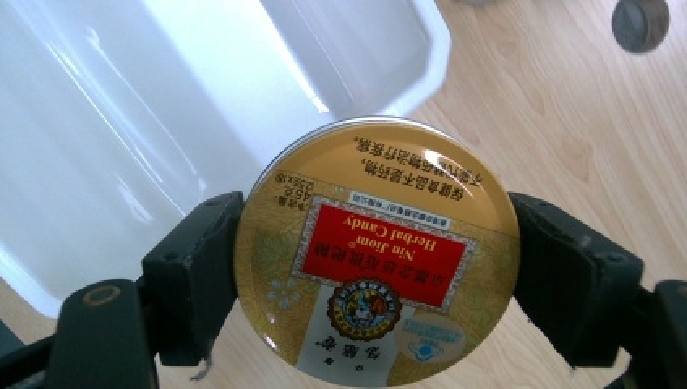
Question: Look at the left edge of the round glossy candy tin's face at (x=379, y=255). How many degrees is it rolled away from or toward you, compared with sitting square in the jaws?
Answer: toward by 1°

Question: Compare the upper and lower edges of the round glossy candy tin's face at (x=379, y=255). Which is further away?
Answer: lower

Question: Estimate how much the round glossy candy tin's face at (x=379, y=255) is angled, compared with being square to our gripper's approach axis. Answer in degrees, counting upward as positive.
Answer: 5

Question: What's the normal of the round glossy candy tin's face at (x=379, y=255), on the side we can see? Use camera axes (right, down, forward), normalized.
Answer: x=0.02, y=0.22, z=-0.98

